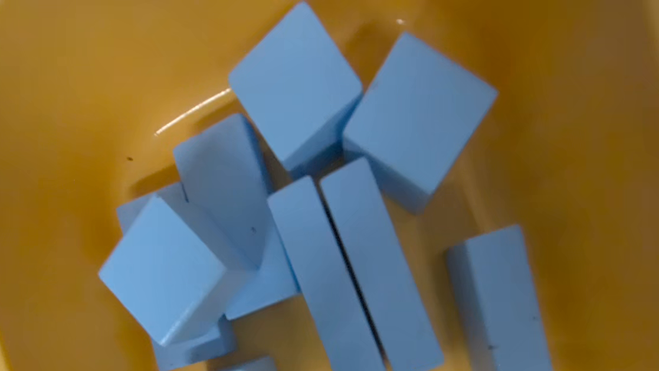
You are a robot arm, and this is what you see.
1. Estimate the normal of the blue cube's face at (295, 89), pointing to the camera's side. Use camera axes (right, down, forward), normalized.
x=-0.13, y=-0.23, z=-0.96
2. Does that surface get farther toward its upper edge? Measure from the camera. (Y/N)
Y
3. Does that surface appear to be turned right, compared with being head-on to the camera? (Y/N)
N
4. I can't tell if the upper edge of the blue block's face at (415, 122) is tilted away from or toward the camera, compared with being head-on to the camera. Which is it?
Away
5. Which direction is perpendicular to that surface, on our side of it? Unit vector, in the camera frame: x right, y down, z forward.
x=-0.09, y=-0.23, z=-0.97
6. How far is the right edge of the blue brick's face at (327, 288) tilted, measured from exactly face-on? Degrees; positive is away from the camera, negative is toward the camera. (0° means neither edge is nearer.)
-5
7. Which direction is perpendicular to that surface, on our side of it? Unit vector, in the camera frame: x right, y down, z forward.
x=-0.08, y=-0.24, z=-0.97
